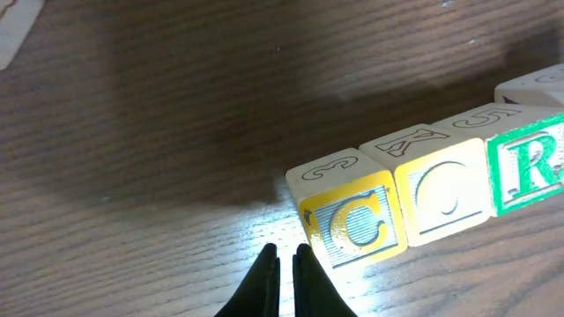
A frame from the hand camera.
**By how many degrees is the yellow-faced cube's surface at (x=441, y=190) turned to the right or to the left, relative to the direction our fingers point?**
4 degrees right

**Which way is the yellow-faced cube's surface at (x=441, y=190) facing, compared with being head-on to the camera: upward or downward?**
down

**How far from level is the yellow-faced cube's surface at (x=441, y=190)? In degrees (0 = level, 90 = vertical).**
7 degrees

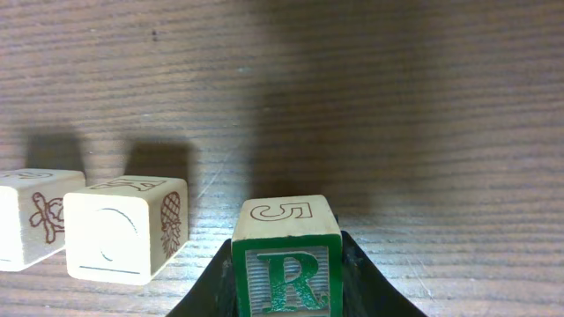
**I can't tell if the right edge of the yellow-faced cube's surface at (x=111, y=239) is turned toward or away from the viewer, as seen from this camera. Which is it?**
toward

